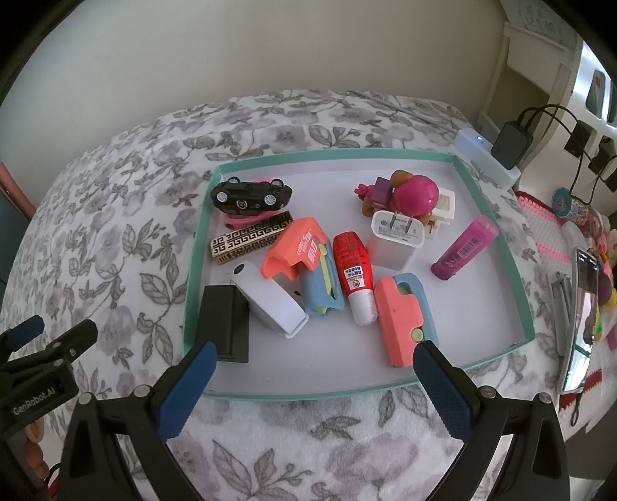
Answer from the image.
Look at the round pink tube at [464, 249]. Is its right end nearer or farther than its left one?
nearer
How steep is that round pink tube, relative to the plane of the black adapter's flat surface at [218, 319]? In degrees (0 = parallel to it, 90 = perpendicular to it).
82 degrees
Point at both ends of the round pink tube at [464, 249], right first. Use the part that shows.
[491, 221] and [435, 276]
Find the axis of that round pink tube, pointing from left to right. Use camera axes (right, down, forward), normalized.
(-0.02, -0.48, -0.88)
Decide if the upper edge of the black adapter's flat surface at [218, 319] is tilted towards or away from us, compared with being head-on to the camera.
away from us
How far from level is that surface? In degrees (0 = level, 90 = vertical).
6 degrees
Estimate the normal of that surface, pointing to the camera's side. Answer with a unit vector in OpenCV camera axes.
(-0.07, -0.59, -0.80)
